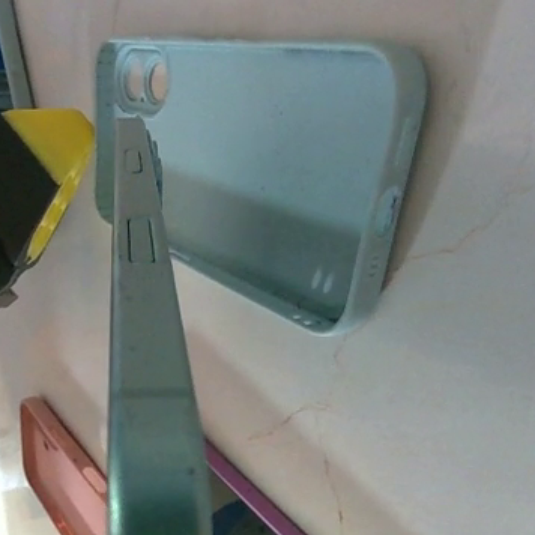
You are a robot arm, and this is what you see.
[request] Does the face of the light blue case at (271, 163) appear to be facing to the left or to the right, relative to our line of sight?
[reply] To the left.
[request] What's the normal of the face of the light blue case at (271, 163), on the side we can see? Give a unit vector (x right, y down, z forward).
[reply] (-0.73, 0.09, -0.68)
